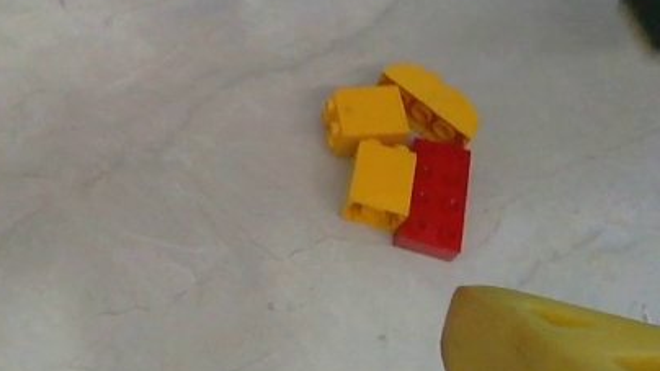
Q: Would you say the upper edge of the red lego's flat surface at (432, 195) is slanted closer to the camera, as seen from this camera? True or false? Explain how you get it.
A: Normal (right, down, forward): [0.17, -0.35, -0.92]
Result: false
